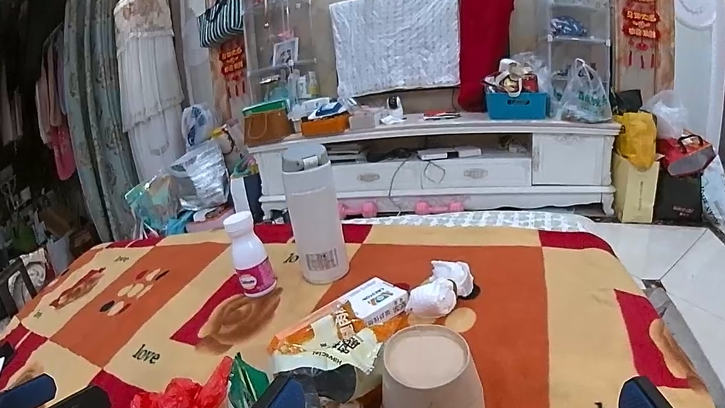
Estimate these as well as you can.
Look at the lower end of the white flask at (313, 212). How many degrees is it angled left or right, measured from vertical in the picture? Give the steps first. Ends: lower (328, 283); upper (301, 140)
Result: right by 11 degrees
